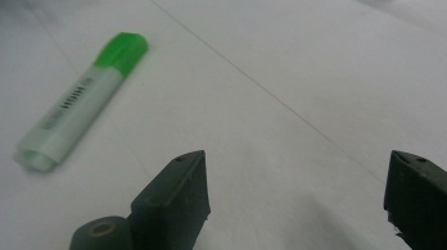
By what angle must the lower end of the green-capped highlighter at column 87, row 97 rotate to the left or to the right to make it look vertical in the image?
turn it to the right by 38 degrees
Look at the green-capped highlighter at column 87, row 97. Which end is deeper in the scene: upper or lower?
the upper end
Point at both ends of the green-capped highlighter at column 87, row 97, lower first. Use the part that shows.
column 31, row 168 and column 137, row 32
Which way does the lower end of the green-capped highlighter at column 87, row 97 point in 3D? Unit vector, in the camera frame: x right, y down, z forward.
x=-0.31, y=0.77, z=-0.55
